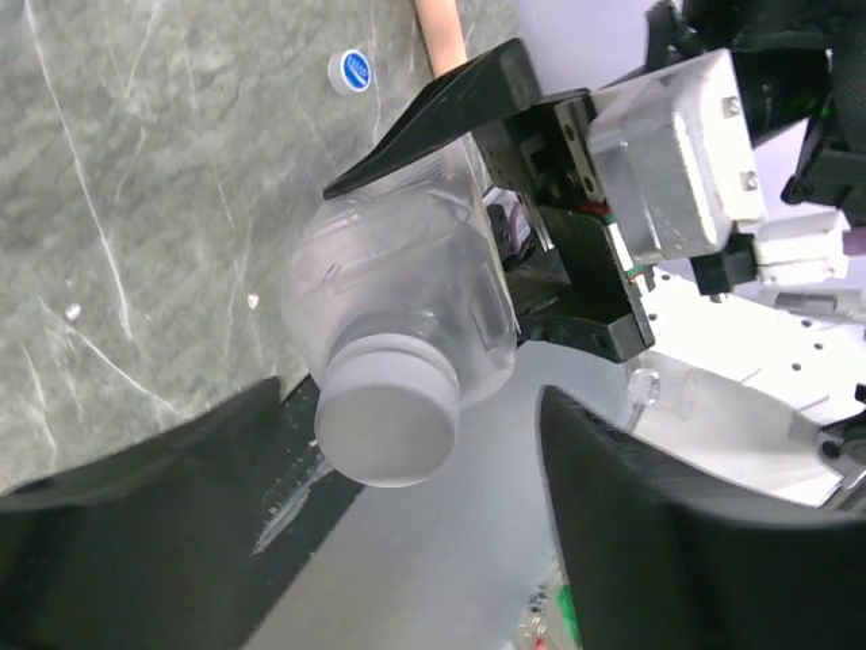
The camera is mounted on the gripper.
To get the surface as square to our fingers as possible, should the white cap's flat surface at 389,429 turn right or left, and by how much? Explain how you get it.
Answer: Normal (right, down, forward): [-0.02, 0.46, -0.89]
Fingers: [0.01, -0.77, 0.64]
Result: turn it right by 1°
